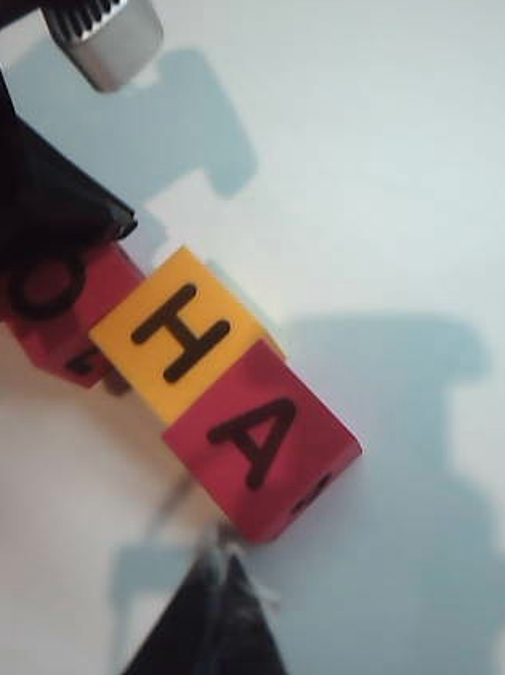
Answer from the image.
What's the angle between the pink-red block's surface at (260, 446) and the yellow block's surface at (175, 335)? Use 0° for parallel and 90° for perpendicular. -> 1°
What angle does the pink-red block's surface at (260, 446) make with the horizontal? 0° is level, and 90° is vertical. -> 2°
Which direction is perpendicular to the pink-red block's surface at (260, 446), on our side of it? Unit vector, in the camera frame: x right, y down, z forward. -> (-0.16, -0.24, -0.96)
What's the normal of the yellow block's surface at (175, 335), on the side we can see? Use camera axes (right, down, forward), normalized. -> (-0.16, -0.25, -0.95)
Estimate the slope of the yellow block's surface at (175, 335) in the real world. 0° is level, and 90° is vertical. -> 2°
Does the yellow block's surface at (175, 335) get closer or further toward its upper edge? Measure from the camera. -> further
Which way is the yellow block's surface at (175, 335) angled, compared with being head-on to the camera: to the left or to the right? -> left
